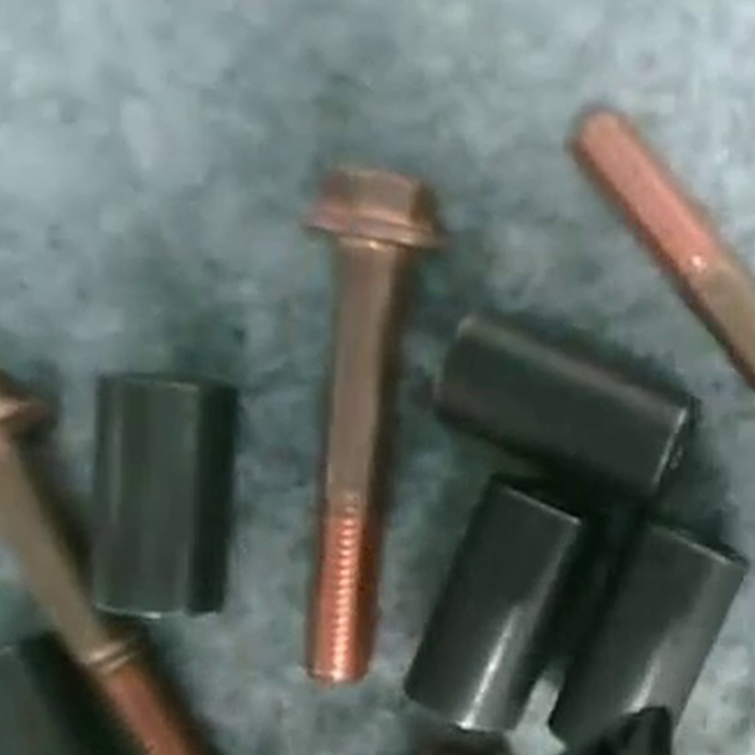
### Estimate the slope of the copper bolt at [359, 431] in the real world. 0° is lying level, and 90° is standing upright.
2°

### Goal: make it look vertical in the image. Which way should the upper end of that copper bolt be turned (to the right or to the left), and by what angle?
turn it 5° to the left

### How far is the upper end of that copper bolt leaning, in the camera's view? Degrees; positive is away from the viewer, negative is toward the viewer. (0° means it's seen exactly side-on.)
-3

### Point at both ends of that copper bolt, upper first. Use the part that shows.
[383, 172] and [335, 682]

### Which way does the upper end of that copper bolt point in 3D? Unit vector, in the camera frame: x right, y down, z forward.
x=0.12, y=-0.99, z=0.01

